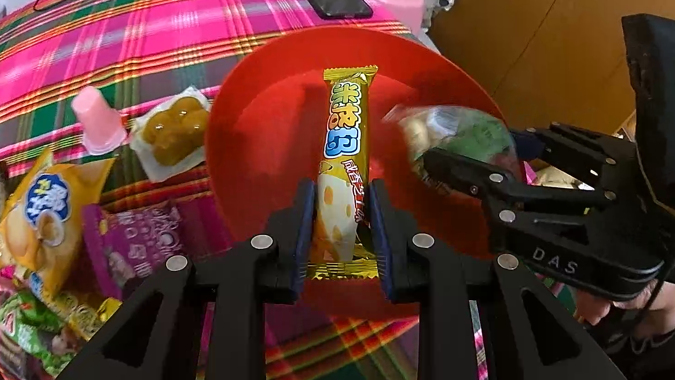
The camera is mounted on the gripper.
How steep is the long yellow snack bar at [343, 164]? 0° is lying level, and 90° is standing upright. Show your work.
Ends: upper [354, 63]; lower [331, 264]
Axis, lower to upper (right, down, forward): x=0.11, y=-0.90, z=0.42
Up: x=0.21, y=-0.42, z=-0.88
Result: 2 degrees
